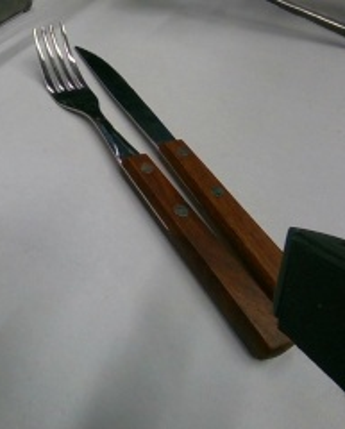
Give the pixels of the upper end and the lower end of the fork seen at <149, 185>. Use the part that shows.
<28, 35> and <282, 350>
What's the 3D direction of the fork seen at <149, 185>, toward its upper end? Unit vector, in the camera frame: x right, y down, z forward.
(-0.54, -0.71, 0.45)
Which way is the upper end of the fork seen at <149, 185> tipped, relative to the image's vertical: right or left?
Left.
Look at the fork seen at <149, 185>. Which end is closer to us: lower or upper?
The lower end.
